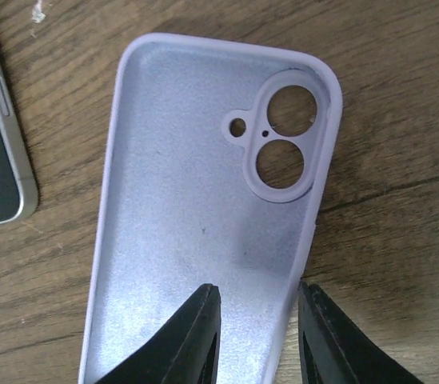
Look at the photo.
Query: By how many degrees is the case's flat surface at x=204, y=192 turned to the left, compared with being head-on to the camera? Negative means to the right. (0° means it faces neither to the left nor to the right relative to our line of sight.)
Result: 24
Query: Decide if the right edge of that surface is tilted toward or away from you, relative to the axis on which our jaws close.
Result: toward
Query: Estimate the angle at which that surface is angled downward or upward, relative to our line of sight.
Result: 7° down
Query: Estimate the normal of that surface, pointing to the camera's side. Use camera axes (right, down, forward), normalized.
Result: (-0.35, 0.11, -0.93)
